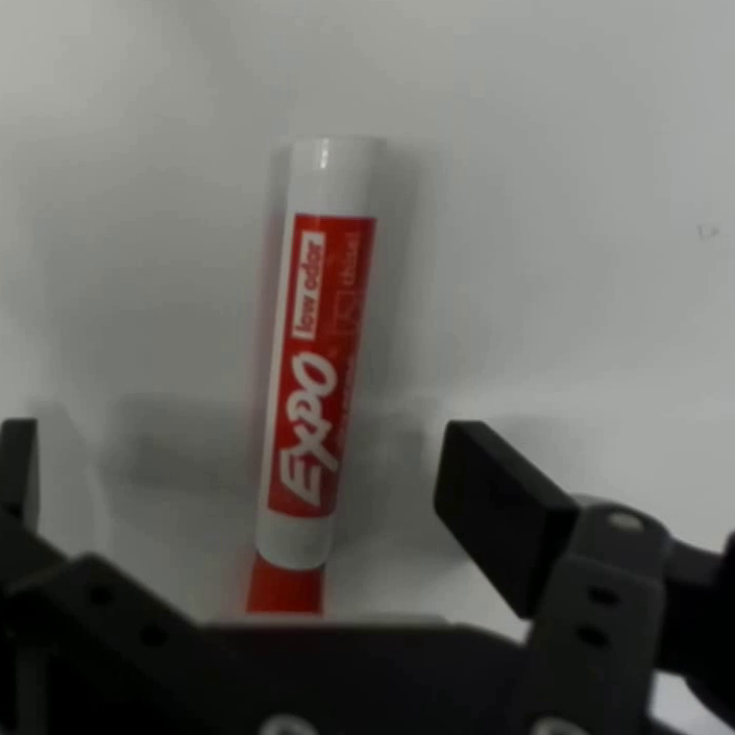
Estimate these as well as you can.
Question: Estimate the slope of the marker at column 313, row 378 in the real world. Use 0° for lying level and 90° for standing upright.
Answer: 1°

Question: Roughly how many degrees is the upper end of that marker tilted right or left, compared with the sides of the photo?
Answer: right by 7°

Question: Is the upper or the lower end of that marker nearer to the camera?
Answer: upper

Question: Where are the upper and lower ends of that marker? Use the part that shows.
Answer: column 342, row 136 and column 284, row 618

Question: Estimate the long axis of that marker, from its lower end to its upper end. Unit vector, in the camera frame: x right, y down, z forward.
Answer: x=0.13, y=-0.96, z=-0.25

